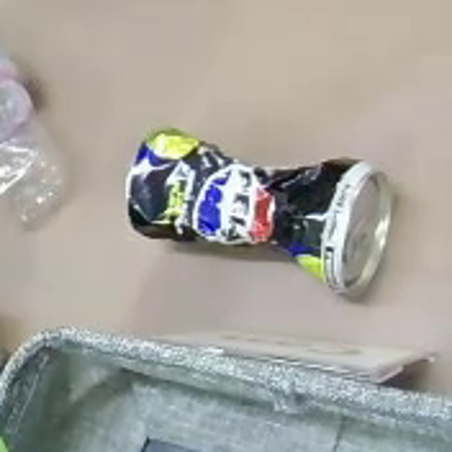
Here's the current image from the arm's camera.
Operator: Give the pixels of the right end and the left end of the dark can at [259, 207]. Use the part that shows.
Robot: [389, 236] and [126, 179]
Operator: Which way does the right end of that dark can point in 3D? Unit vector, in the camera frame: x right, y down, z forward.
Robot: (0.81, 0.18, -0.56)
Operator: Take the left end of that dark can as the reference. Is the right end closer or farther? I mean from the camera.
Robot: Closer.
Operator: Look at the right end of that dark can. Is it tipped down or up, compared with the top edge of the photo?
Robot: Down.
